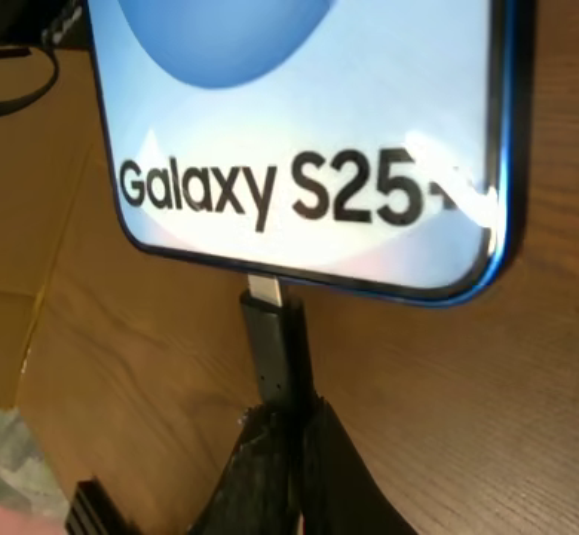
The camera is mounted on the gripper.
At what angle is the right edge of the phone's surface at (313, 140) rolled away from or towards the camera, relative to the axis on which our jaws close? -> 33 degrees towards
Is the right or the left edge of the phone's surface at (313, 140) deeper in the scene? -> left
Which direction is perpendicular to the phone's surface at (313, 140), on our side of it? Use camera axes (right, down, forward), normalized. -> x=-0.54, y=0.27, z=-0.80
